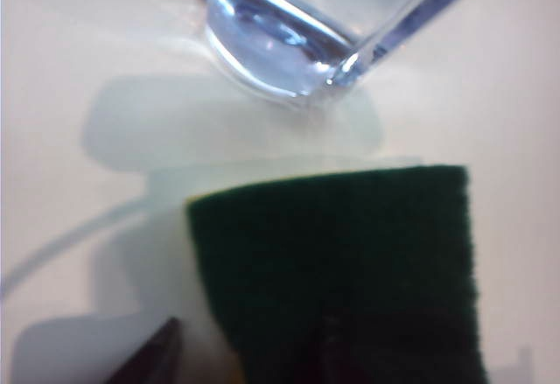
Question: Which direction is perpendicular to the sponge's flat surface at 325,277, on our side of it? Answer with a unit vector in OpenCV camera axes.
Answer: [0.17, 0.02, -0.99]

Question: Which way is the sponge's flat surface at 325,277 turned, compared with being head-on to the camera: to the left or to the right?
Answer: to the right

